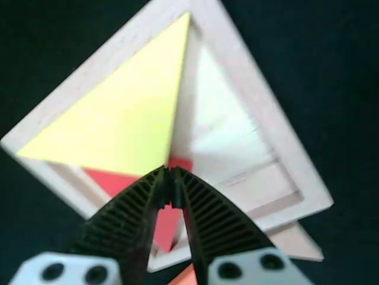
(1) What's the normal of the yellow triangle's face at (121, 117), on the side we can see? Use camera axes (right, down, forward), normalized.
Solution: x=-0.07, y=0.51, z=-0.86
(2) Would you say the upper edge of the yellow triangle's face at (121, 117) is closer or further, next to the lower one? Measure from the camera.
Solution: closer
